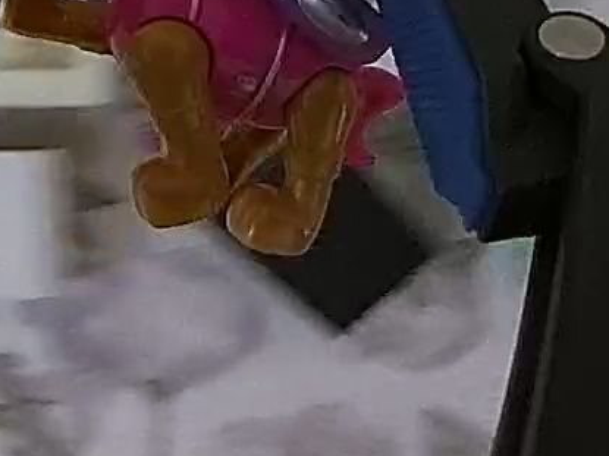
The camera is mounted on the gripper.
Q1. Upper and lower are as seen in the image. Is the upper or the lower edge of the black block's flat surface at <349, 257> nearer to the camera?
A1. upper

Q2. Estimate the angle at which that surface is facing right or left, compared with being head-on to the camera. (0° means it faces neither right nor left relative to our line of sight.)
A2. 16° right

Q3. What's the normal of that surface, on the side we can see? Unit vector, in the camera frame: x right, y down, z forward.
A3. [0.22, 0.20, -0.96]

